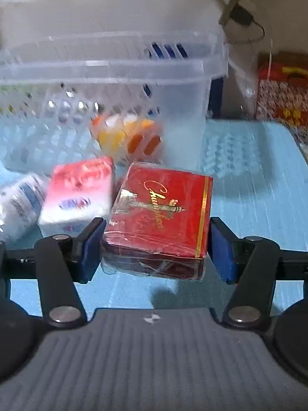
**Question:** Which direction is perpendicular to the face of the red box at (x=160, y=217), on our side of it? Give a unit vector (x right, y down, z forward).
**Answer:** [-0.02, -0.65, -0.76]

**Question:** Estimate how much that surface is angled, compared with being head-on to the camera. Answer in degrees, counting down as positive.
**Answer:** -38

